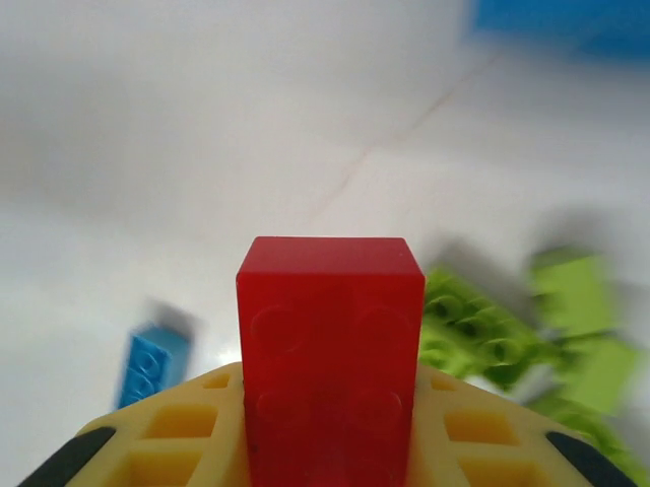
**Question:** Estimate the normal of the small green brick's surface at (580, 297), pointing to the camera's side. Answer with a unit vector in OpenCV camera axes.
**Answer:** (-0.30, 0.11, -0.95)

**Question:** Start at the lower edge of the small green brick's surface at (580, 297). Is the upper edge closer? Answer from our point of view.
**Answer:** Yep.

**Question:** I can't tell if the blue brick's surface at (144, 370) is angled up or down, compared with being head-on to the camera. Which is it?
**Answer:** Down.

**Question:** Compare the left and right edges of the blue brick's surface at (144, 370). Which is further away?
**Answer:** Left.

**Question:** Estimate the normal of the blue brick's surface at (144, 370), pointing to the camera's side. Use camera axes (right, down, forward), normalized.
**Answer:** (-0.27, 0.12, -0.95)

